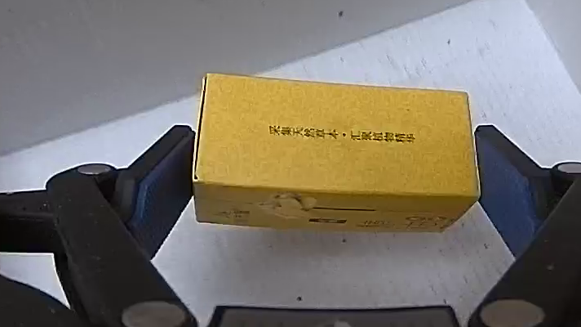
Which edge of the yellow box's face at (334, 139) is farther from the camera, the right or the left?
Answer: right
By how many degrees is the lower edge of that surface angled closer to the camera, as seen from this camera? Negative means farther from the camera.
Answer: 27
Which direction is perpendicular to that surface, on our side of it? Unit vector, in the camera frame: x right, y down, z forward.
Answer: [0.07, -0.42, -0.91]
